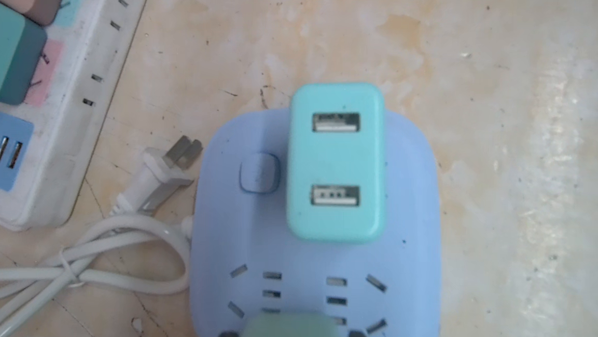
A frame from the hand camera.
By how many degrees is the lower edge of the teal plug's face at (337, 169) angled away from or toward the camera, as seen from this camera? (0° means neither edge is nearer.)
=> toward by 7 deg
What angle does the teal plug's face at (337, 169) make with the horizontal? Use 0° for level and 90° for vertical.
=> 2 deg
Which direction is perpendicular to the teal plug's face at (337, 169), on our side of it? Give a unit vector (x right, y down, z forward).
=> x=-0.19, y=-0.13, z=-0.97
